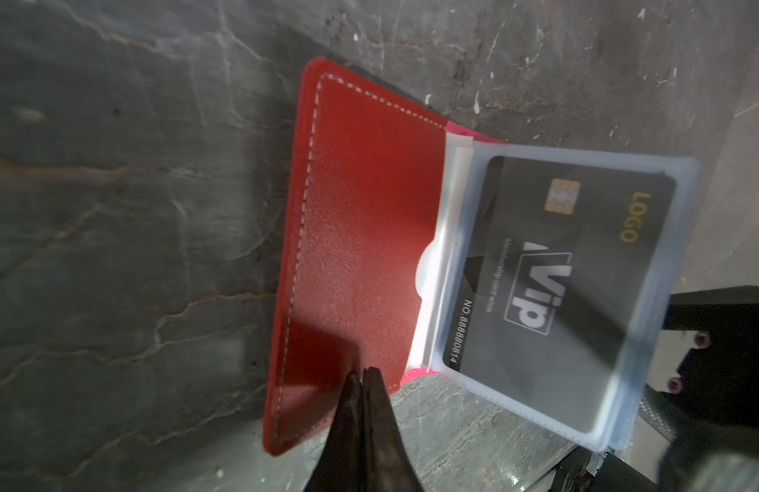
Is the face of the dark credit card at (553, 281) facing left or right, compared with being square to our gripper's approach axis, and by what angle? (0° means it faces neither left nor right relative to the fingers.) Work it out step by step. Normal (right, down, forward): (-0.43, 0.07, -0.90)
Fingers: (-0.06, -0.48, 0.87)
Result: 32° left
